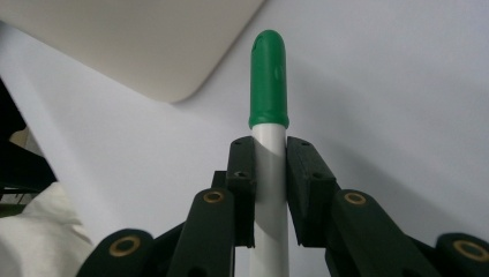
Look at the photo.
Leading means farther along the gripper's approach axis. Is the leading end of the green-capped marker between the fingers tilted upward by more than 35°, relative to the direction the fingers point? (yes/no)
Yes.
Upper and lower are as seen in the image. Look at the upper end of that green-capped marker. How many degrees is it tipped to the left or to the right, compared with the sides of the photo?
0°.
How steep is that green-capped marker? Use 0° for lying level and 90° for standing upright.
1°.
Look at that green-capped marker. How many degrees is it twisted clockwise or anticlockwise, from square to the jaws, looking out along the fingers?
Clockwise by 2°.
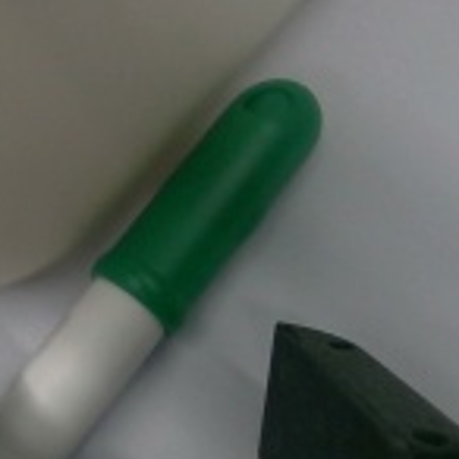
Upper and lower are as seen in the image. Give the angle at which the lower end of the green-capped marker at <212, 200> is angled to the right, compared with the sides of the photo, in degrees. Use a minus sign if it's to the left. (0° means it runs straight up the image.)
-37
